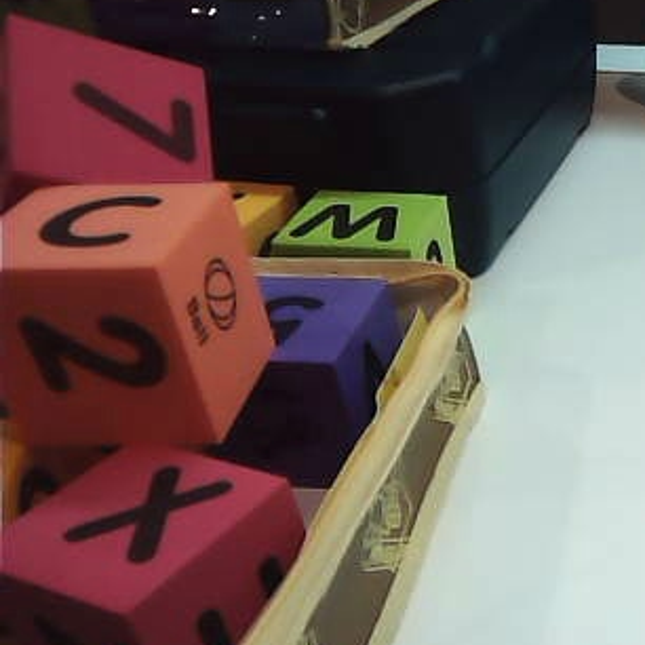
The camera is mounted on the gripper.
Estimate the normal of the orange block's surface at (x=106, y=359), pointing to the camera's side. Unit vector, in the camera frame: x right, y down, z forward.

(-0.22, 0.46, -0.86)

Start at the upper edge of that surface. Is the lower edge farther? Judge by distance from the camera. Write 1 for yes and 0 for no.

1

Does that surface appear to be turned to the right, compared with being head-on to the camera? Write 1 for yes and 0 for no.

0

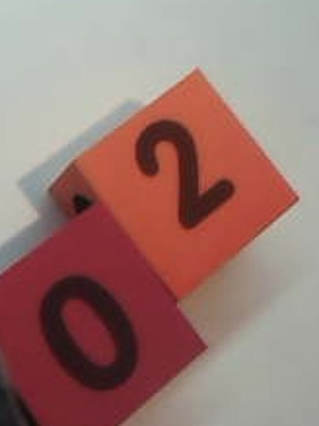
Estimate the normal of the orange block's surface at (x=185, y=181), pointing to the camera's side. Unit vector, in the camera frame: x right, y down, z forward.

(0.27, -0.14, -0.95)

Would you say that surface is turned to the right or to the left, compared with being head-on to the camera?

To the right

